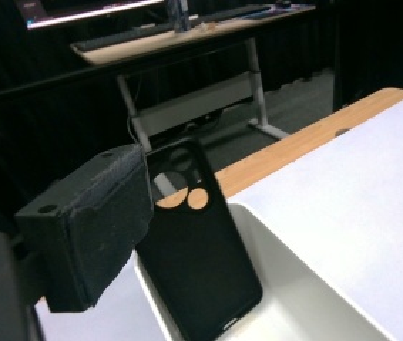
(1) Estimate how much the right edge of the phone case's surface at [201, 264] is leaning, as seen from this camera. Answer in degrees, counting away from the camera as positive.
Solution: 20
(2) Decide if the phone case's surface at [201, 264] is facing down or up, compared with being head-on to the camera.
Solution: down
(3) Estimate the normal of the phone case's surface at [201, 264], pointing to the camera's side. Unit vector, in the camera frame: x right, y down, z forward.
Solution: (0.31, 0.08, -0.95)
